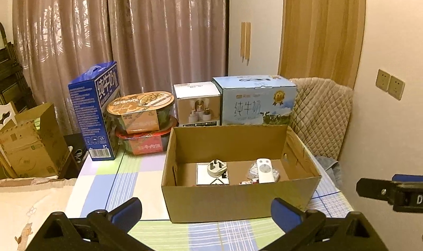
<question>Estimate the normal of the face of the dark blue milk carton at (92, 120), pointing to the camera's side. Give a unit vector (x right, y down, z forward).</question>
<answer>(0.15, 0.50, -0.85)</answer>
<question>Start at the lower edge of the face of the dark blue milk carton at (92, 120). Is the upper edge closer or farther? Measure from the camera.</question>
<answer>closer</answer>
